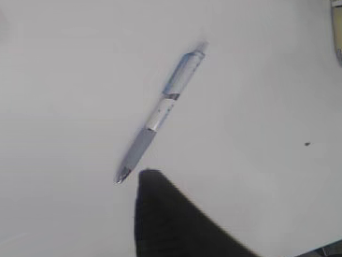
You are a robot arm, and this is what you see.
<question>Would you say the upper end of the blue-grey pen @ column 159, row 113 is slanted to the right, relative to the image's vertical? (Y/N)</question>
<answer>Y</answer>
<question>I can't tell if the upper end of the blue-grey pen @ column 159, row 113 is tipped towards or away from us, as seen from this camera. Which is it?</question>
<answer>away</answer>
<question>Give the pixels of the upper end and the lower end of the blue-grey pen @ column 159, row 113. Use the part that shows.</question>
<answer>column 202, row 42 and column 118, row 183</answer>
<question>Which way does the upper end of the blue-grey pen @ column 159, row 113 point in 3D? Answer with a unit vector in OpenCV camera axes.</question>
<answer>[0.50, -0.86, 0.12]</answer>
